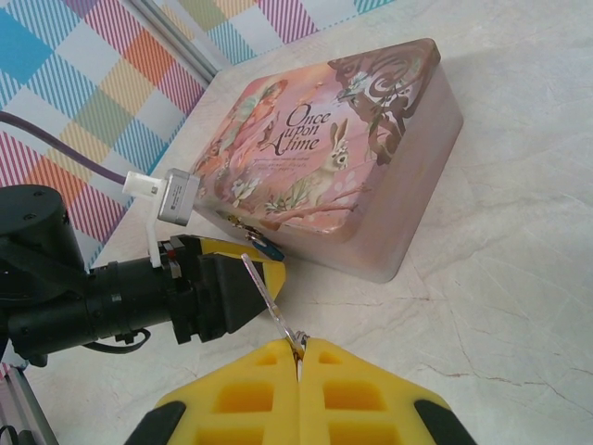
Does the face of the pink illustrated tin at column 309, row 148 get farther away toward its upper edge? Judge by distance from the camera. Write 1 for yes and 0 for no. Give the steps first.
Normal (right, down, forward): [-0.58, -0.49, -0.66]
Result: 1

